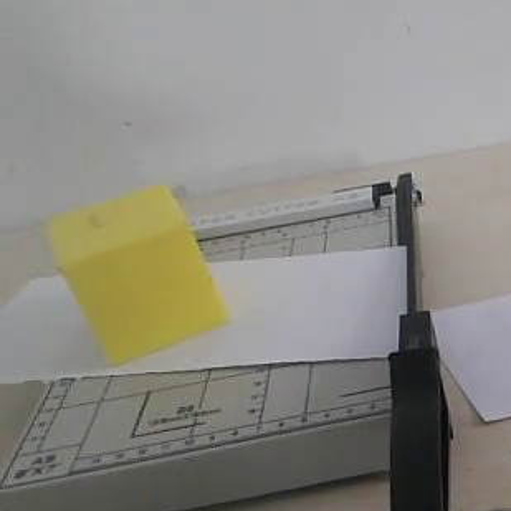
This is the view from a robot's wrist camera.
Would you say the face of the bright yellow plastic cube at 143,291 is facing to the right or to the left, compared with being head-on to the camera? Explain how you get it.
Normal (right, down, forward): x=0.27, y=0.35, z=-0.90
Result: right

